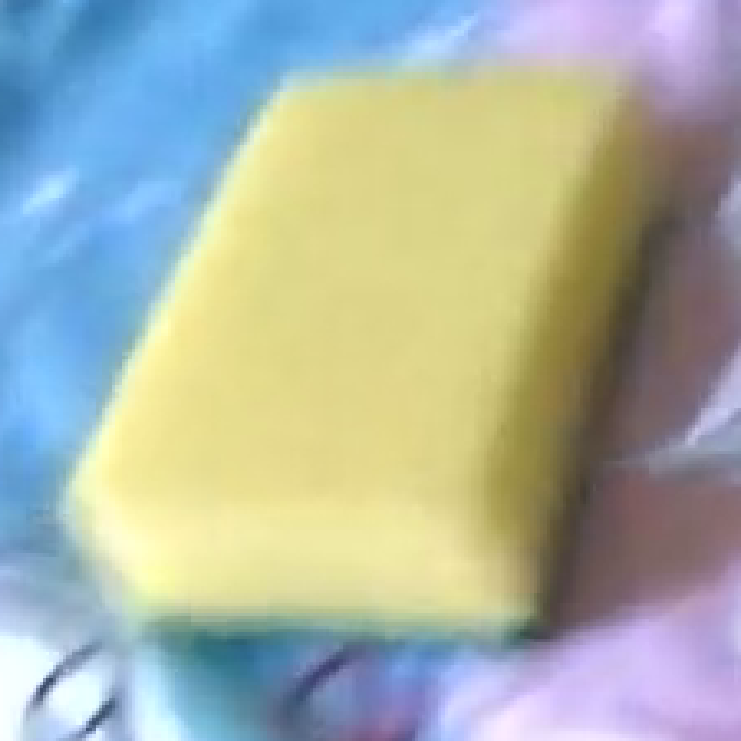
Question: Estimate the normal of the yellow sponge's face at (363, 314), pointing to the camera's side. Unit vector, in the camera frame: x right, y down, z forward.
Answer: x=-0.32, y=-0.67, z=-0.67

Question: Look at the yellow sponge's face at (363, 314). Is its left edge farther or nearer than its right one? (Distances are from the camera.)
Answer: farther

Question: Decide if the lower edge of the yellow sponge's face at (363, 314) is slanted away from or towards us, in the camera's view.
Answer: towards

